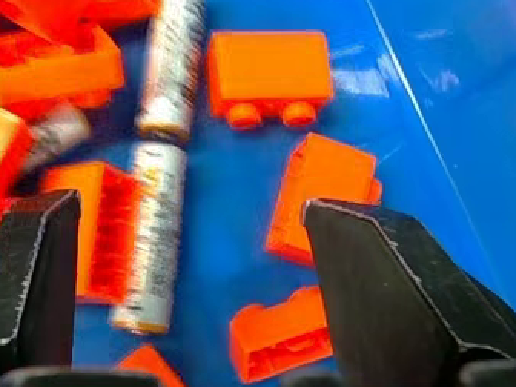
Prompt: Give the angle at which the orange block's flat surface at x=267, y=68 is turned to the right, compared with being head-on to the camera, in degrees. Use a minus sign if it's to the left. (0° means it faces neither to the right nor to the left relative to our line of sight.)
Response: 16

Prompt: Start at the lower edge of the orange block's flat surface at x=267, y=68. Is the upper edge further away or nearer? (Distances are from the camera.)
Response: further away

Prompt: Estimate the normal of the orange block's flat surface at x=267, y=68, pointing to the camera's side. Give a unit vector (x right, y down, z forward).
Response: (0.25, -0.24, -0.94)

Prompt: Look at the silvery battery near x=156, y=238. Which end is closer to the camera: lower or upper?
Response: lower

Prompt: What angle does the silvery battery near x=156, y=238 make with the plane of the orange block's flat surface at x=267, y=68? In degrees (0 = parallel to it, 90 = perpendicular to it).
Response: 5 deg

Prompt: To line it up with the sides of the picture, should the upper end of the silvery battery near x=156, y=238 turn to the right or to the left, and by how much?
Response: turn it left by 4 deg

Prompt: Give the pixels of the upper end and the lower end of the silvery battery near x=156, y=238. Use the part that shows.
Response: x=163, y=143 and x=149, y=334

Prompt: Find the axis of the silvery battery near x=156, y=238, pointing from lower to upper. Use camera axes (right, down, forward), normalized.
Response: (0.02, -0.94, 0.34)

